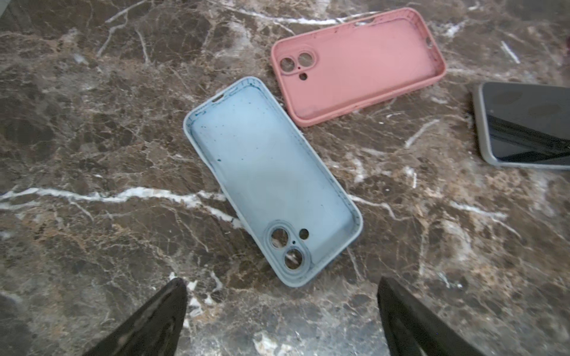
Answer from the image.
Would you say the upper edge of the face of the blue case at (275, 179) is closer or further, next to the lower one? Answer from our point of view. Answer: further
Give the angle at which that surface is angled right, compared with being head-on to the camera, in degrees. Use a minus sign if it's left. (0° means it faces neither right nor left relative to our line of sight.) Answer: 0
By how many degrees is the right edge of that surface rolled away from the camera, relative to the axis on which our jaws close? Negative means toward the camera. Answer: 2
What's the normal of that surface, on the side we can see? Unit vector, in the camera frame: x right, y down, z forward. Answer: [0.05, -0.21, -0.98]
